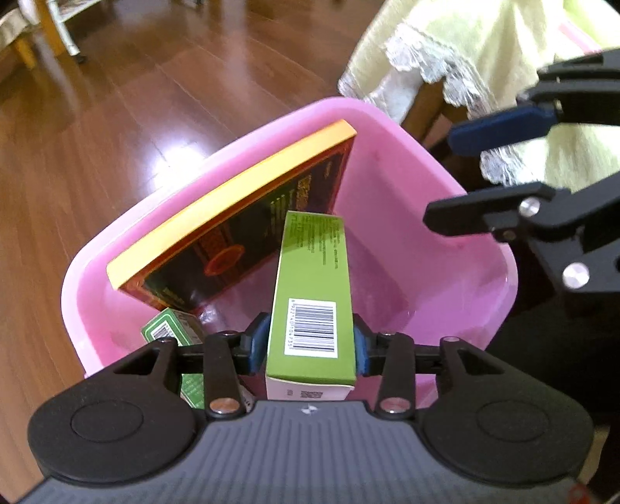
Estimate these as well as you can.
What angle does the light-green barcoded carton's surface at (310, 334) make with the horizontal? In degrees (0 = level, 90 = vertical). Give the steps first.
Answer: Normal (right, down, forward): [0.02, -0.65, -0.76]
Up: [0.10, -0.33, -0.94]
Result: 22 degrees
